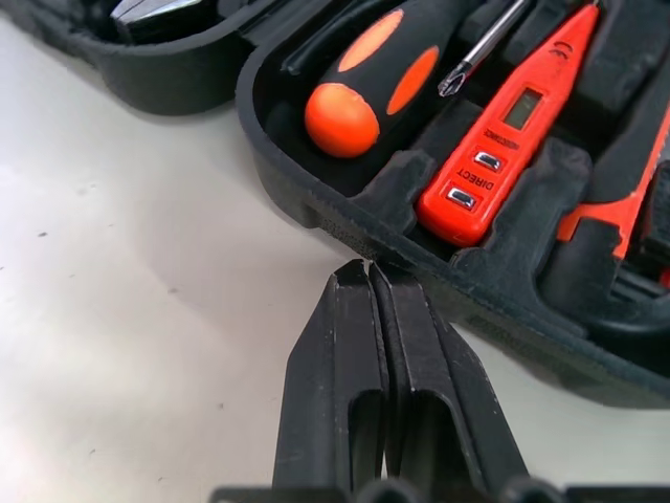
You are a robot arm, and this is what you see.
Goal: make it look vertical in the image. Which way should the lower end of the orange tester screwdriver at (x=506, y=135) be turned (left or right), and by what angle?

turn it right by 34 degrees

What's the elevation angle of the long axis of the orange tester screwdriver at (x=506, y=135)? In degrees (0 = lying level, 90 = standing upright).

0 degrees

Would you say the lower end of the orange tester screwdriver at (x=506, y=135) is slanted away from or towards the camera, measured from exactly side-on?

towards

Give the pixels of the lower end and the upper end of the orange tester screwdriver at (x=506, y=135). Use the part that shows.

(x=439, y=237) and (x=593, y=6)

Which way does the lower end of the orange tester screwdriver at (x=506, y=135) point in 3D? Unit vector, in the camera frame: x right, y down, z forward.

(-0.57, 0.73, -0.37)

